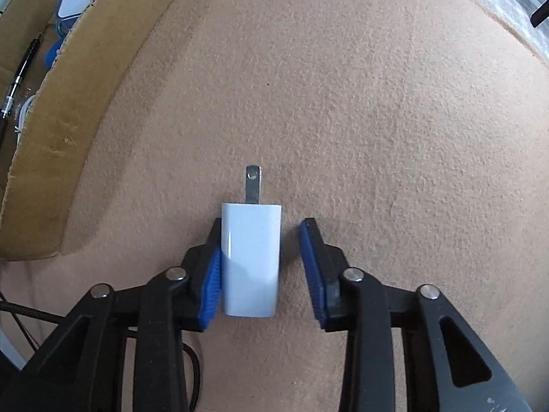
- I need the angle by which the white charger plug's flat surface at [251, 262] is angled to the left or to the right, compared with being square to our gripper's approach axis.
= to the right by 1 degree
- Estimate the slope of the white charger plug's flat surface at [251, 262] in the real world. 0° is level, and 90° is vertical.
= 6 degrees
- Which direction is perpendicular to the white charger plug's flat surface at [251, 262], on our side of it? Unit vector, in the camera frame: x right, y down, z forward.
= (0.06, 0.04, -1.00)
